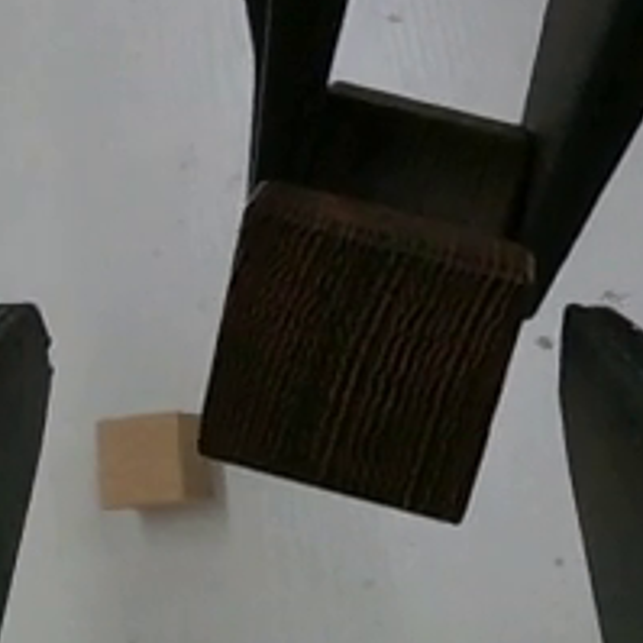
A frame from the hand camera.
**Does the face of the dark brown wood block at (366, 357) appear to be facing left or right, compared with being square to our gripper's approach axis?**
Left.

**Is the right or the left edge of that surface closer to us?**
Right.

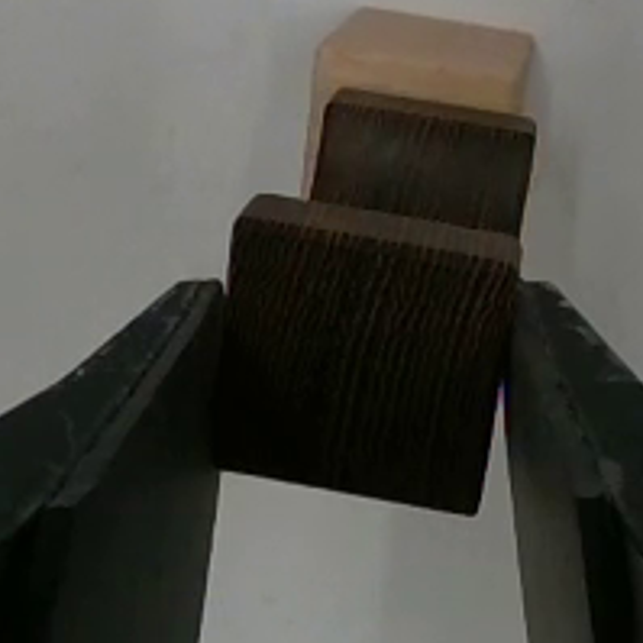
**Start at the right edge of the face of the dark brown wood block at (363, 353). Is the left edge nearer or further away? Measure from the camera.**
Further away.

